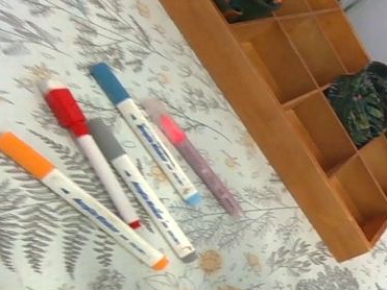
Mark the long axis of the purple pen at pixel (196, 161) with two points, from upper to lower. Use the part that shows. (147, 99) and (241, 217)
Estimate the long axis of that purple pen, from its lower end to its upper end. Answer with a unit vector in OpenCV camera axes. [-0.58, -0.81, 0.07]
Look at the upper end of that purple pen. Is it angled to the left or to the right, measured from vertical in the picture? left
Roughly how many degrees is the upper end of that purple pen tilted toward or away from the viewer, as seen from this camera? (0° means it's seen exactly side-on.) away by 2°
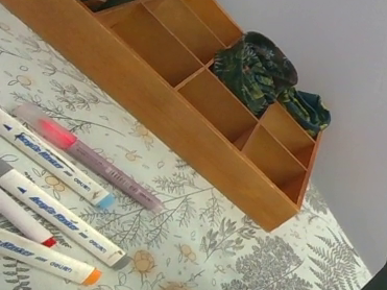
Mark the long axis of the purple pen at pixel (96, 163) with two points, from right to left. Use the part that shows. (162, 210) and (17, 107)
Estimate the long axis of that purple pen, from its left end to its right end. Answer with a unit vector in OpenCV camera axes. [0.72, 0.68, 0.11]
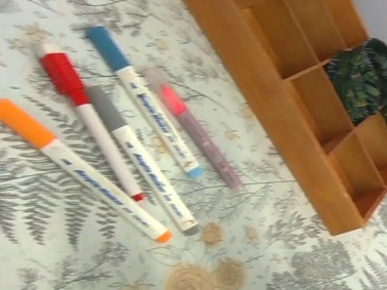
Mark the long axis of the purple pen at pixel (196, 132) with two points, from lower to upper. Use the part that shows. (239, 188) and (146, 68)
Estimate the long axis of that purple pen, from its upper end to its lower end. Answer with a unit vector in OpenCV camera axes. [0.57, 0.82, 0.05]
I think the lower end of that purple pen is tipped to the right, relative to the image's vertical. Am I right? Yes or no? yes
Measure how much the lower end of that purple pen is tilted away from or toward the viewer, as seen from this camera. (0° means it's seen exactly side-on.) away by 2°
